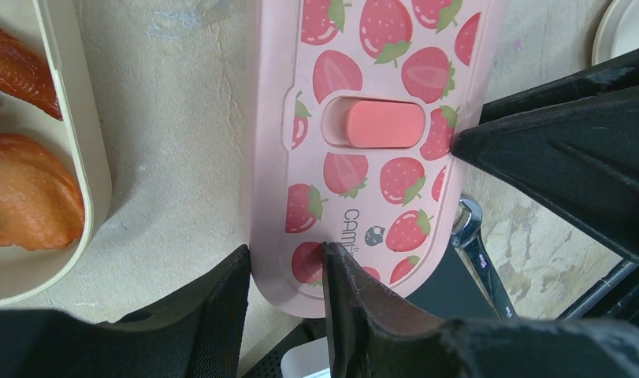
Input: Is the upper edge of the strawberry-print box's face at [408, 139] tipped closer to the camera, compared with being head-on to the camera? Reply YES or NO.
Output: YES
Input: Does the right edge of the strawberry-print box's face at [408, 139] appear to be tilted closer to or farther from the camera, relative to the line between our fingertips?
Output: farther
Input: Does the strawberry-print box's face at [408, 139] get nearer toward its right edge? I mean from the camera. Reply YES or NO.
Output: NO
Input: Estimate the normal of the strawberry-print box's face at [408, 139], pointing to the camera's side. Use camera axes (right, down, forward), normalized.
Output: [0.30, 0.32, -0.90]
